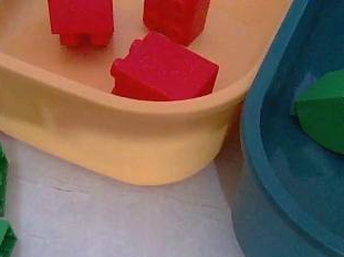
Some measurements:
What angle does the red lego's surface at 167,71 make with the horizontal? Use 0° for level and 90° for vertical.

1°

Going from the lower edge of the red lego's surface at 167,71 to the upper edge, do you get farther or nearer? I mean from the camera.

farther

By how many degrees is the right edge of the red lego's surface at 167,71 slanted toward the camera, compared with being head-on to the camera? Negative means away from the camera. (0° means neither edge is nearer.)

-5

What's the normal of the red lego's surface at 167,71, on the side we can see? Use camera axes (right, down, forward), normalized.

x=0.07, y=-0.64, z=-0.77

